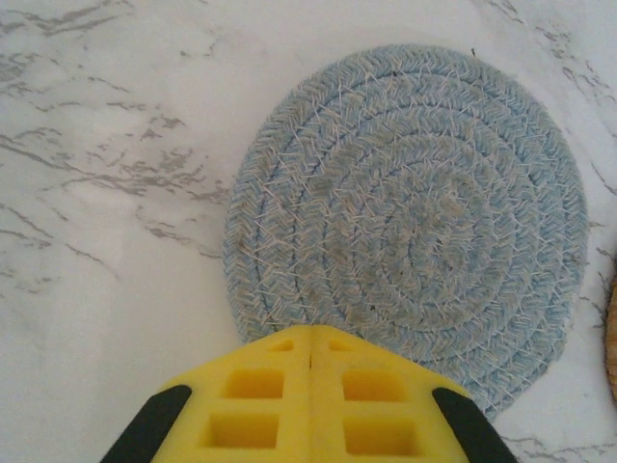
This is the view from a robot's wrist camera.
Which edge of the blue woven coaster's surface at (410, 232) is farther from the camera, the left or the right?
right
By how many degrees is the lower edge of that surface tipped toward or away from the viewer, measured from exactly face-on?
2° away
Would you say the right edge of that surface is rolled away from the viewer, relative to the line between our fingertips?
yep
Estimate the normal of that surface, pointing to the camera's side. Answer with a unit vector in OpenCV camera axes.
(0.21, 0.02, -0.98)
